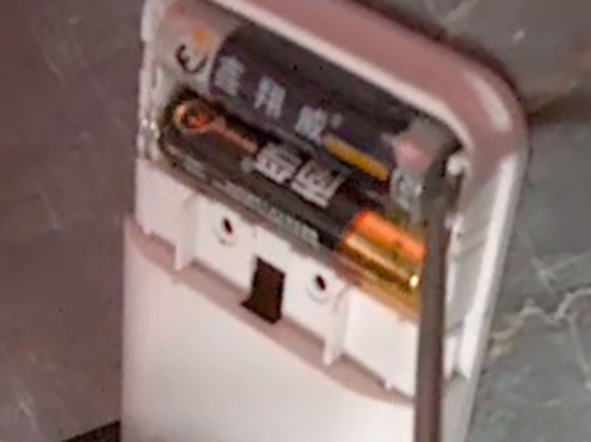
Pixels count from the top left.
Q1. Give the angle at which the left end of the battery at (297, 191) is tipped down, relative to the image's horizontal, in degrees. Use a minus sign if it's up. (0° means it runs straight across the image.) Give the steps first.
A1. Ends: left (164, 107); right (427, 272)
Result: -32

